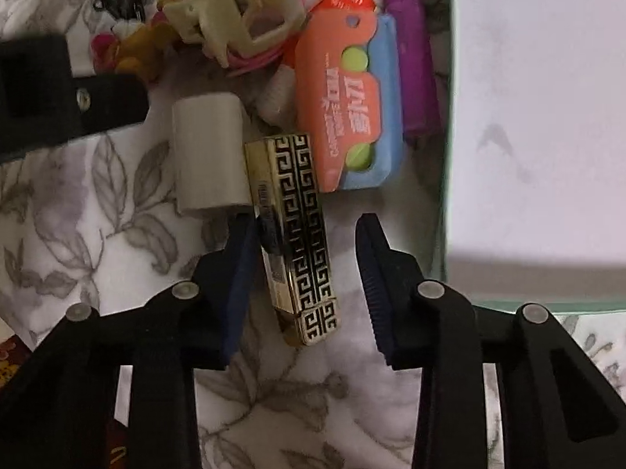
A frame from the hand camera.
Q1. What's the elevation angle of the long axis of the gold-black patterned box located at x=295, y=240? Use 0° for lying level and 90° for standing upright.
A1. 14 degrees

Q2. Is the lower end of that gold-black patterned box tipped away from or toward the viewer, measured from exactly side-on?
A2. away

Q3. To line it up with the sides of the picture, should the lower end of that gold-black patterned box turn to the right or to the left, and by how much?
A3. turn it 10 degrees left

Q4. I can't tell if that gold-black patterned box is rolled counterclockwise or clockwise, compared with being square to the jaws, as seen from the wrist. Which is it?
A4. CCW

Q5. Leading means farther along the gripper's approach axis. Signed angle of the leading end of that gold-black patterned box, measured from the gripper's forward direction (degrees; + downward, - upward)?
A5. -69

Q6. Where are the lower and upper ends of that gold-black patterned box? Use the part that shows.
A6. x=314, y=343 and x=276, y=135

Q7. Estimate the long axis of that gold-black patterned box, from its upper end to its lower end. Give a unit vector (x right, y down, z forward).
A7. [0.17, 0.97, 0.18]

